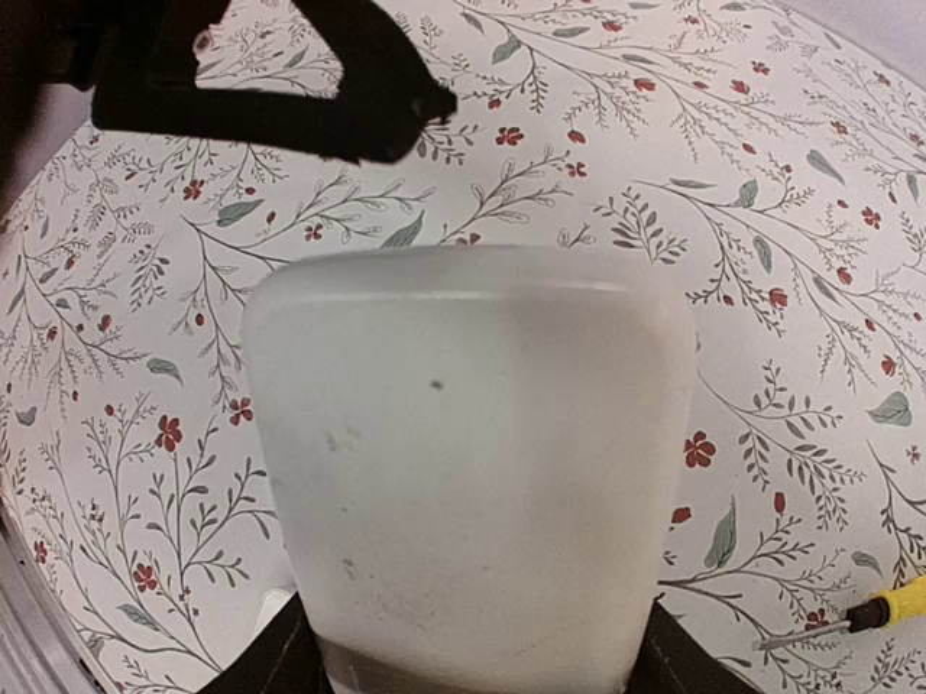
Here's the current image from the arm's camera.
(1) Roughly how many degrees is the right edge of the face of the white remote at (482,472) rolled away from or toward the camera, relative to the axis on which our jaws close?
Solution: 9° toward the camera
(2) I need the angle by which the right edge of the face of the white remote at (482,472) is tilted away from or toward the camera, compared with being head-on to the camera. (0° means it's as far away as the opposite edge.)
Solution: 8° toward the camera
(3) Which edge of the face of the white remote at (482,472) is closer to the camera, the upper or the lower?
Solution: the upper edge
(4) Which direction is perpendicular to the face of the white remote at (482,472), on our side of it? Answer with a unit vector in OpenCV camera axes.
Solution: (-0.16, 0.22, -0.96)
